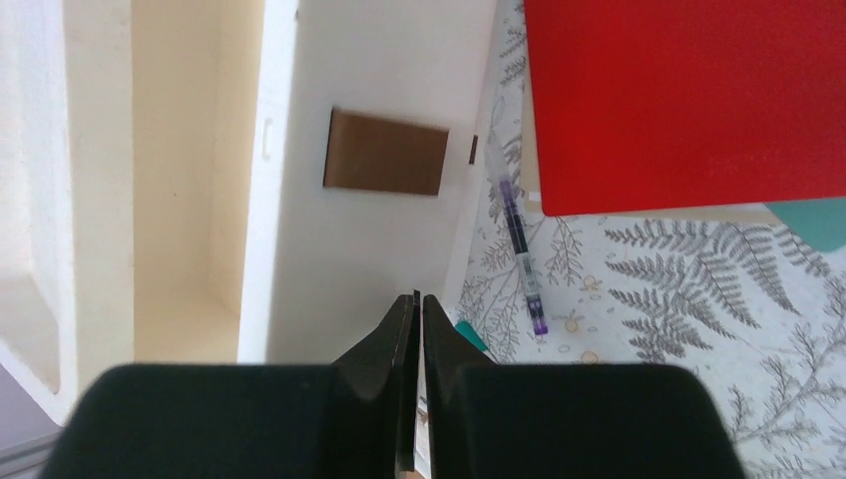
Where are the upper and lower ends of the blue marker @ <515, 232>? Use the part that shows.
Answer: <488, 132> and <543, 334>
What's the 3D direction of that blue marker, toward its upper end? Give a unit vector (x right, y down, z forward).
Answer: [-0.22, -0.96, 0.17]
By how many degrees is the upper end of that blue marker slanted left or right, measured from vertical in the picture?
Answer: left by 15 deg
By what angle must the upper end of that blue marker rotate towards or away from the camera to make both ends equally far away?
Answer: turn it towards the camera by 8 deg
